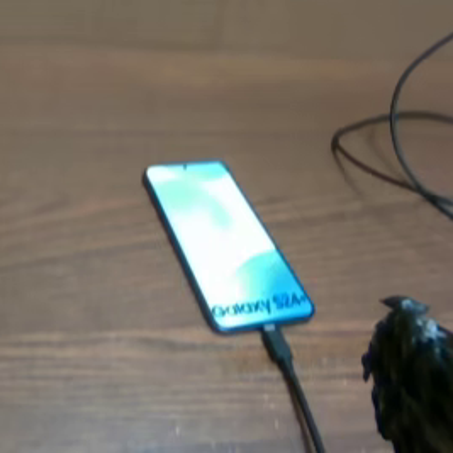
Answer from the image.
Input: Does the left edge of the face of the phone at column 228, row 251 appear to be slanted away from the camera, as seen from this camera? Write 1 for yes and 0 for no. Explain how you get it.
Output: Normal (right, down, forward): [0.26, -0.68, -0.68]
Result: 0
